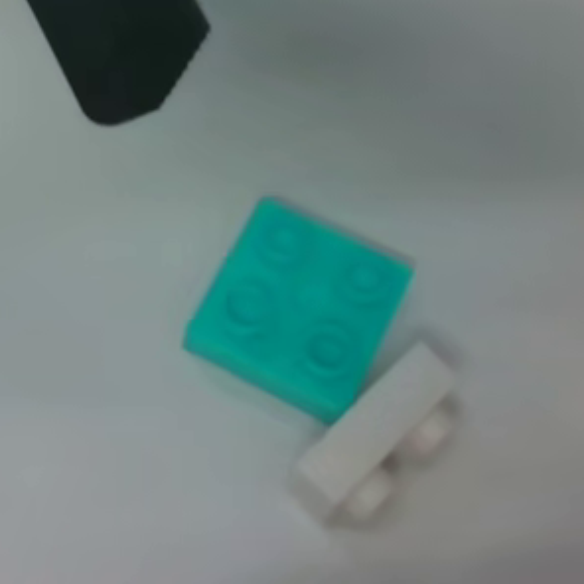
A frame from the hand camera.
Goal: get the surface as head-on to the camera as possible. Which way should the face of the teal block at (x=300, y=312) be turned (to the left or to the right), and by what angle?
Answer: turn it 8 deg left
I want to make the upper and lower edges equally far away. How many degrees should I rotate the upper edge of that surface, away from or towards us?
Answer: turn it 17 deg towards us
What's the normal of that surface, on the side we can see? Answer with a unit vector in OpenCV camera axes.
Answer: [0.13, -0.30, -0.95]
